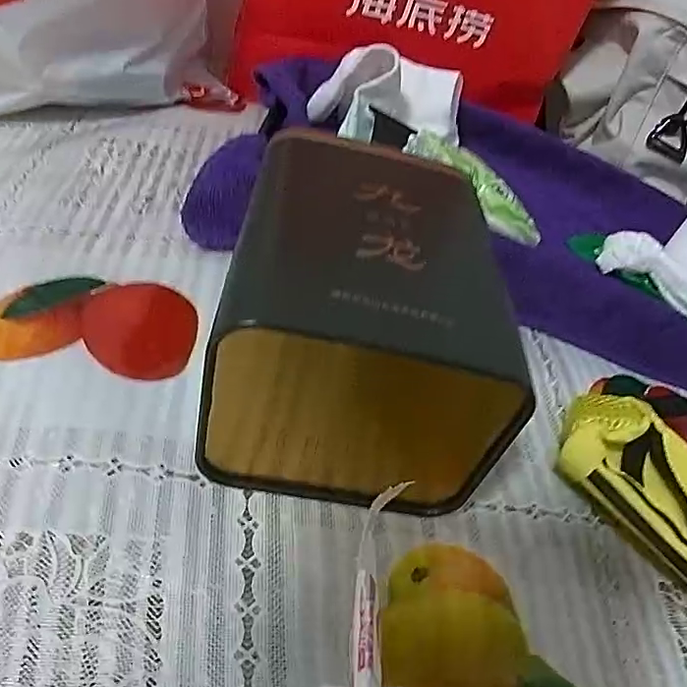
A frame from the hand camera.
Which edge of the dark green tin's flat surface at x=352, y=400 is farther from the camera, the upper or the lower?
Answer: The lower edge
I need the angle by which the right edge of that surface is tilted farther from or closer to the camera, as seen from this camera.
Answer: Closer to the camera by 1°
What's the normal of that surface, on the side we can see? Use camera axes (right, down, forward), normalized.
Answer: (-0.02, 0.66, -0.75)
